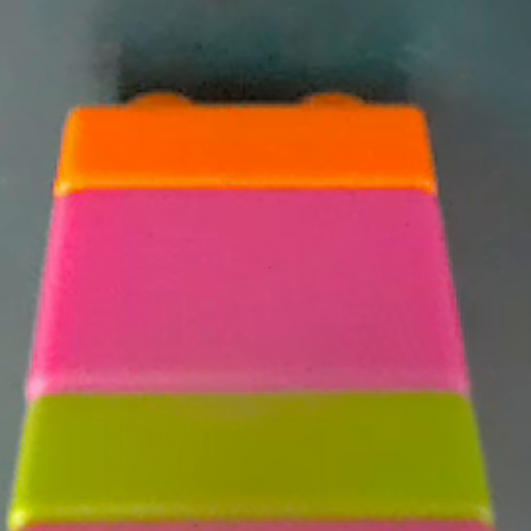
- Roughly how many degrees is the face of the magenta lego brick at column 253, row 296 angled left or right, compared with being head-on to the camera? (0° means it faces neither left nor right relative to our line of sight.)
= right by 4°
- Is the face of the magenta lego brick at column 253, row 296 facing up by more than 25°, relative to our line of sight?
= yes
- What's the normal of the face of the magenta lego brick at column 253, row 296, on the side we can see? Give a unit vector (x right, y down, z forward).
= x=0.05, y=-0.72, z=-0.69
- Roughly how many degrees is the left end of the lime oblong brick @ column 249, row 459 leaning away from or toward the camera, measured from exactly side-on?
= toward by 3°
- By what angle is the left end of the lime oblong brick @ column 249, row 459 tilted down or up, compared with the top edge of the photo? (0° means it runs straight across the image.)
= 0°
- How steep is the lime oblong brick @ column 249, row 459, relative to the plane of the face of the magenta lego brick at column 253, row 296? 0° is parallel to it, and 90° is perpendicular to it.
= 1°
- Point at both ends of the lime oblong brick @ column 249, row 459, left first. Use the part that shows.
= column 12, row 461 and column 487, row 457
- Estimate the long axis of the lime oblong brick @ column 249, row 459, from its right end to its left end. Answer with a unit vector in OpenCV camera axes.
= x=-1.00, y=0.01, z=-0.07
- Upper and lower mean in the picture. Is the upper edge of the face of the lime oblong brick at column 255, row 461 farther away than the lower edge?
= yes
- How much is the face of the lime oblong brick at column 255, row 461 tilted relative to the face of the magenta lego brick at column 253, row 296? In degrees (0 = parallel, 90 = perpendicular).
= 0°
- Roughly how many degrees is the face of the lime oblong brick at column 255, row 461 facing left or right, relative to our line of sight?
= right by 3°
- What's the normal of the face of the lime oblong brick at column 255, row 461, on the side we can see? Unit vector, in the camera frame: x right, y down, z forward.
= x=0.04, y=-0.72, z=-0.69
